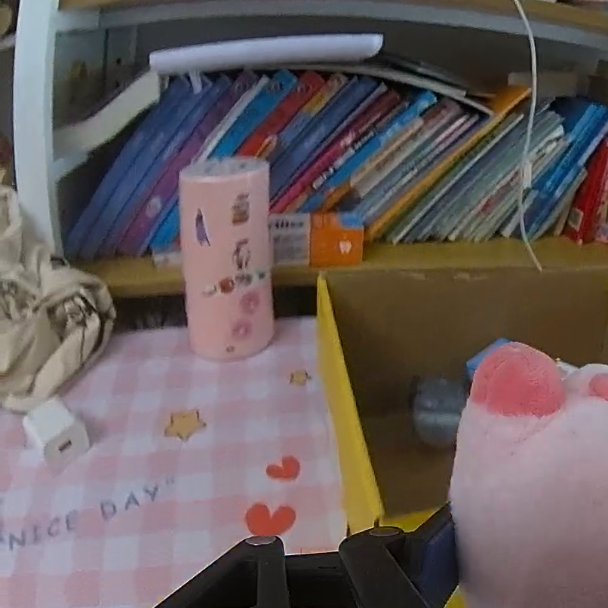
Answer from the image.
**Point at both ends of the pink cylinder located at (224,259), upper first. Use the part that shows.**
(221,159) and (234,360)

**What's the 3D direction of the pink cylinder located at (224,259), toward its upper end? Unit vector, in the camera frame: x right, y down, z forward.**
(-0.06, -0.91, -0.41)

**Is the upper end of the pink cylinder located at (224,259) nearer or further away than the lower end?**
nearer

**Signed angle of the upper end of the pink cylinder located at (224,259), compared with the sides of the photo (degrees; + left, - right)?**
4

